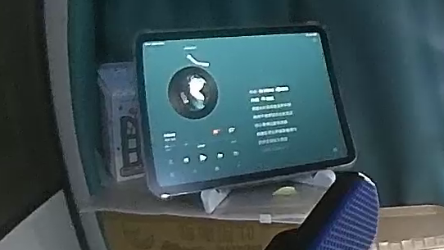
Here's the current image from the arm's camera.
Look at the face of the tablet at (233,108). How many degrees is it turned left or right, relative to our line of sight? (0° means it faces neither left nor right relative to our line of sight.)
6° right
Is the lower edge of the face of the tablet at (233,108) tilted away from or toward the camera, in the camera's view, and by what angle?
19° toward
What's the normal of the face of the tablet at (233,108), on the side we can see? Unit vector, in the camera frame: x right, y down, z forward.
x=0.07, y=-0.30, z=-0.95
